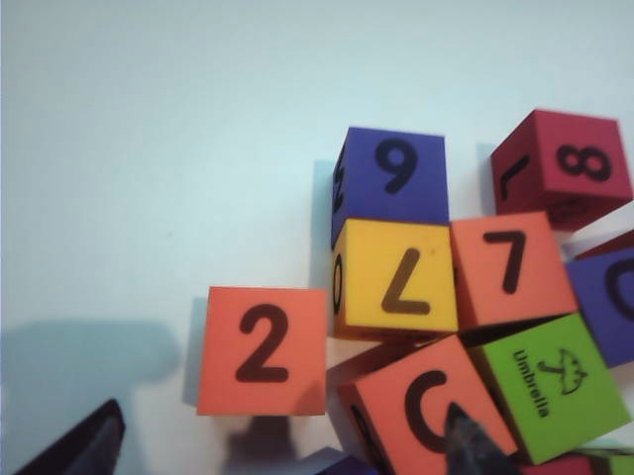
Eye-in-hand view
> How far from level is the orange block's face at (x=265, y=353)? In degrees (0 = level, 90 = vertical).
0°
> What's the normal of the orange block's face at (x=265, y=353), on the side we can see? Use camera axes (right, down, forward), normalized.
[0.11, -0.35, -0.93]
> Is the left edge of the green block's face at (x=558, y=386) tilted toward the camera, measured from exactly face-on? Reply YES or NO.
YES
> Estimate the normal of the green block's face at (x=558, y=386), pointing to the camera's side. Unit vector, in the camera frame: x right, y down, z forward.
[0.12, -0.36, -0.92]
